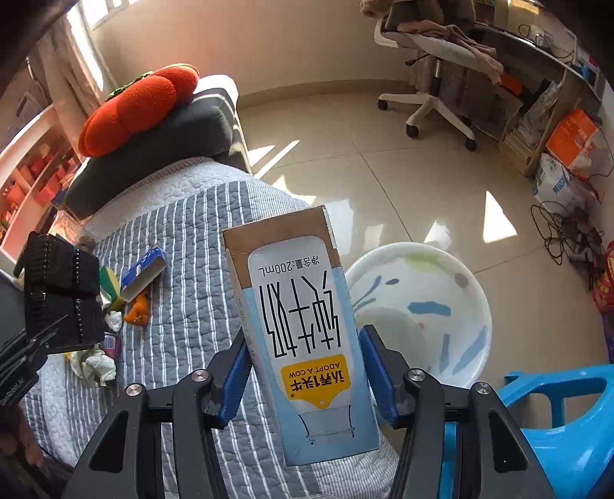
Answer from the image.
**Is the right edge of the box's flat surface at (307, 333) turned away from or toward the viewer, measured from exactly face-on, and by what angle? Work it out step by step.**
Normal (right, down, forward): [-0.01, -0.21, -0.98]
Result: 0 degrees.

